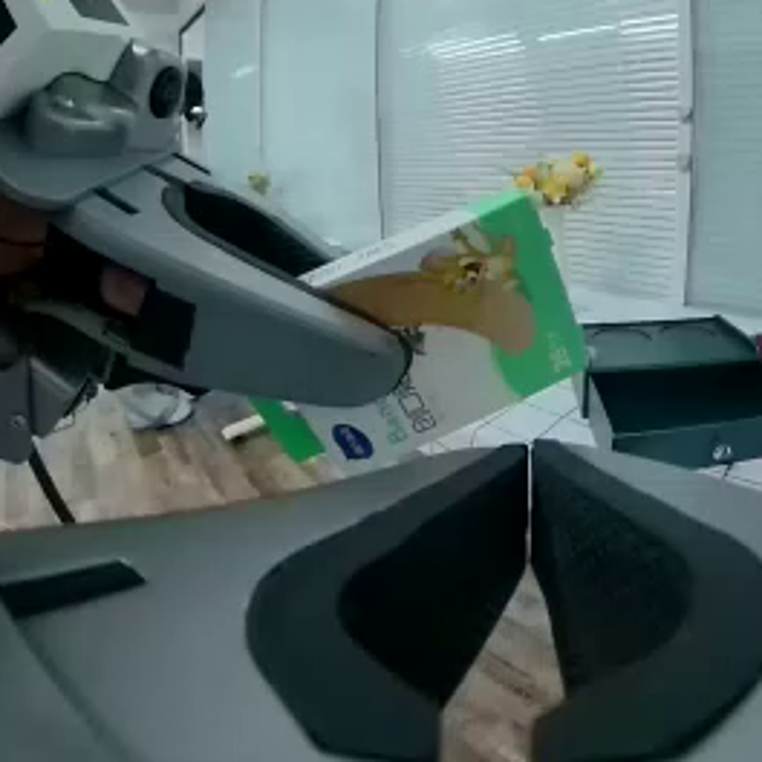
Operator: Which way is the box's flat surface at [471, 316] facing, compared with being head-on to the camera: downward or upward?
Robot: Downward
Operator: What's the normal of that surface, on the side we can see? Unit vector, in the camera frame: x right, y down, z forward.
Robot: x=-0.01, y=0.47, z=-0.88
